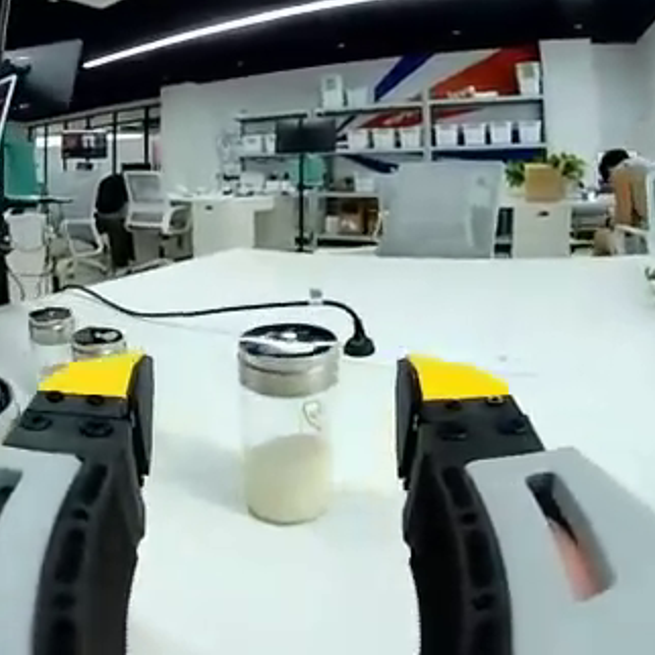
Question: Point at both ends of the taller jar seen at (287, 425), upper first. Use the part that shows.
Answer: (286, 324) and (288, 523)

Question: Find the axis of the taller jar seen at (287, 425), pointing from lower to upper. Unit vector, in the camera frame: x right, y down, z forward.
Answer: [0.00, -0.93, -0.36]

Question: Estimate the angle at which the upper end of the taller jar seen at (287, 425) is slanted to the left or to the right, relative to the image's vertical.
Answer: 1 degree to the left.

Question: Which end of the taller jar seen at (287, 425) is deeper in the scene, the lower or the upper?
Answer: The lower end.

